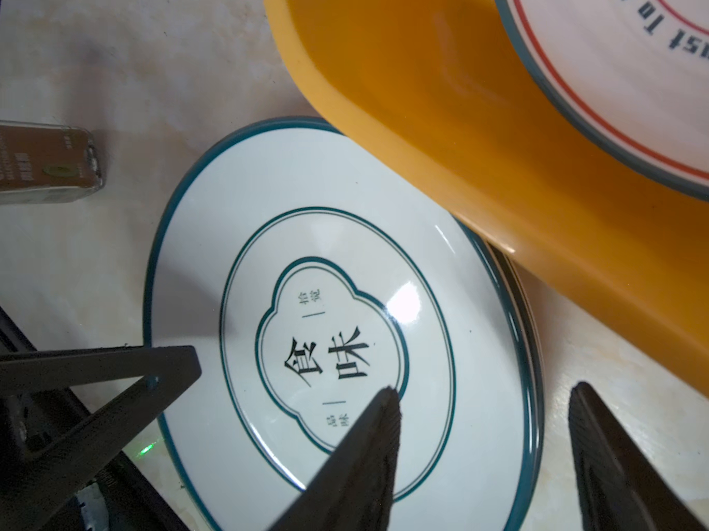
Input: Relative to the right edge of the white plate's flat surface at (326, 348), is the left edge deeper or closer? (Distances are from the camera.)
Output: deeper
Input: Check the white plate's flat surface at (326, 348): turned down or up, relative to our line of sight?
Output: down
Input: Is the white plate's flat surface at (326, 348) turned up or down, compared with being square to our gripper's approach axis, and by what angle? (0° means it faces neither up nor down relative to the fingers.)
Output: up by 23°
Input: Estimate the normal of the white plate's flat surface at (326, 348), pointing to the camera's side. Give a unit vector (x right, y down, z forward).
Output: [-0.62, 0.20, -0.76]
